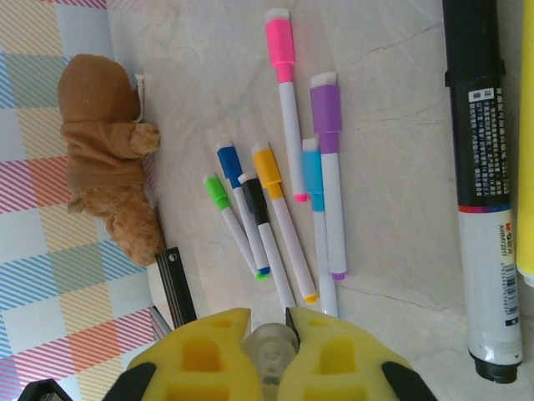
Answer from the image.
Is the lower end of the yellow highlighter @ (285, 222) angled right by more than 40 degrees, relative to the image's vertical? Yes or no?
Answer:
no
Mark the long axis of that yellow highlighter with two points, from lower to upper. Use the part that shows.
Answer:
(311, 303) and (259, 143)
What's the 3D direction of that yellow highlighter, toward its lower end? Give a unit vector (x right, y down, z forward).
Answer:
(0.31, 0.94, -0.12)
